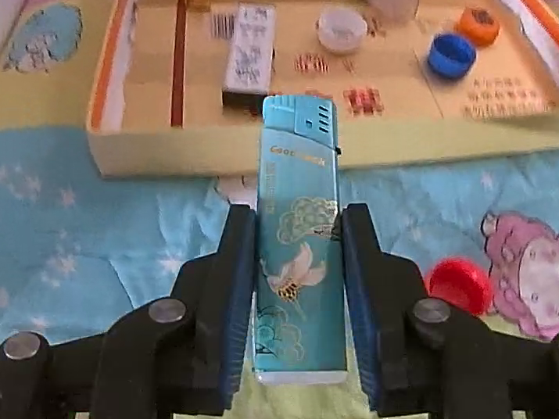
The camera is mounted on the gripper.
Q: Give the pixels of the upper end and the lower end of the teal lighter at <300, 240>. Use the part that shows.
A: <299, 95> and <301, 383>
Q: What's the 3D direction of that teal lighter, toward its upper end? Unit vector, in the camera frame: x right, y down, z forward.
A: (0.01, -0.93, 0.37)
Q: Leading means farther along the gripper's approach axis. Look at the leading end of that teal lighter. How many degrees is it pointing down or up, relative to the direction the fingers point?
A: up by 39 deg
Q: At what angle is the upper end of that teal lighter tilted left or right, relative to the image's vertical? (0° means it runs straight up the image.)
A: left by 1 deg
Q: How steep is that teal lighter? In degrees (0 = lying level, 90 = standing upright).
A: 11 deg
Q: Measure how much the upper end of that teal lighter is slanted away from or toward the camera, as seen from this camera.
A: away from the camera by 20 deg
